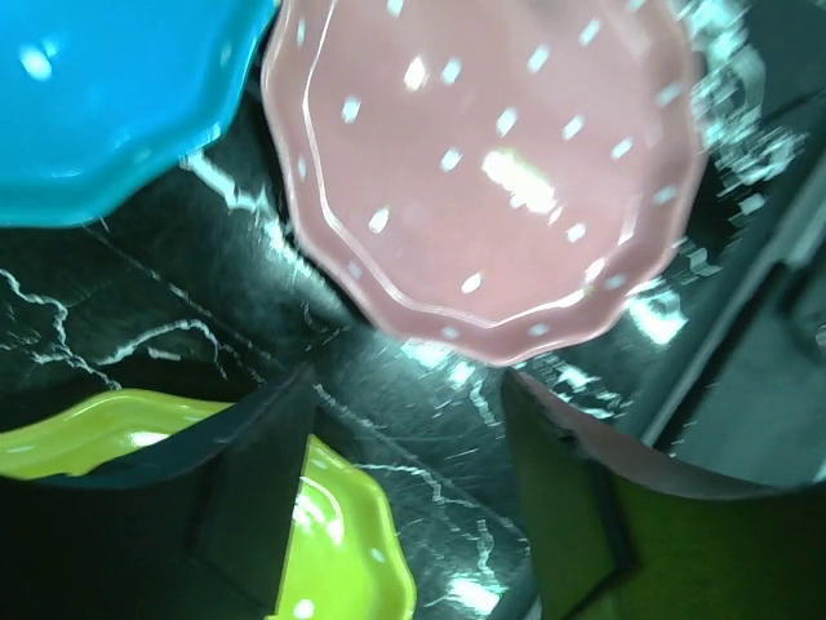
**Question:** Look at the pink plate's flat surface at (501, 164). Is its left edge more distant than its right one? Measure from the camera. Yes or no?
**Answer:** no

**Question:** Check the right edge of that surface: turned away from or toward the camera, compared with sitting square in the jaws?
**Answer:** away from the camera

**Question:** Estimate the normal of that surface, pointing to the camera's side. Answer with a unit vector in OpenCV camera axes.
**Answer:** x=0.33, y=0.11, z=-0.94

